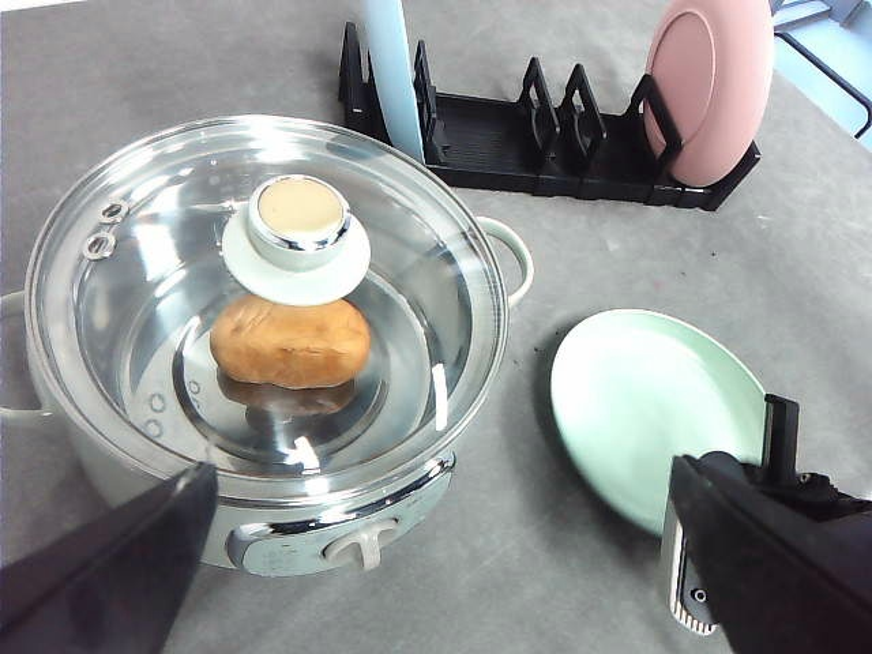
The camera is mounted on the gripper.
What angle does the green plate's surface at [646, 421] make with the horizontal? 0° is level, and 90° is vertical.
1°

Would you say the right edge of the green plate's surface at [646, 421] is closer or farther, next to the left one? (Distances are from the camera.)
farther

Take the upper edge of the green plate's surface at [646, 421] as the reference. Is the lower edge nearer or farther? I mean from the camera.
nearer

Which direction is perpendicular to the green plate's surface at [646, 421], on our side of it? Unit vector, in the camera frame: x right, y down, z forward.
(0.22, -0.55, -0.81)

